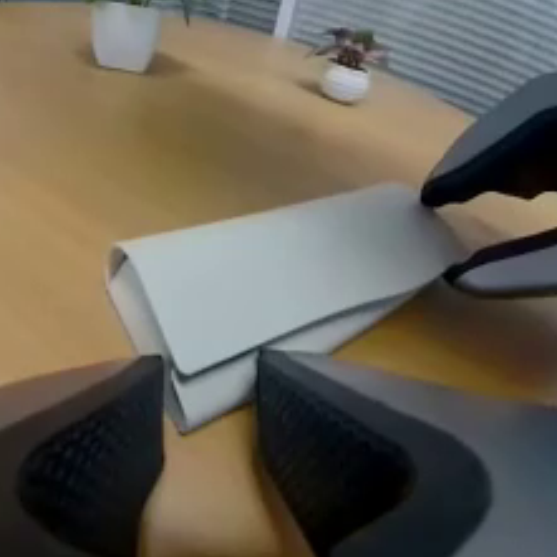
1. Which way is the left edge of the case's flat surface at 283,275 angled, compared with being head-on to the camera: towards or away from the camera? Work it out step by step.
Normal (right, down, forward): [0.42, -0.48, -0.77]
Result: Towards
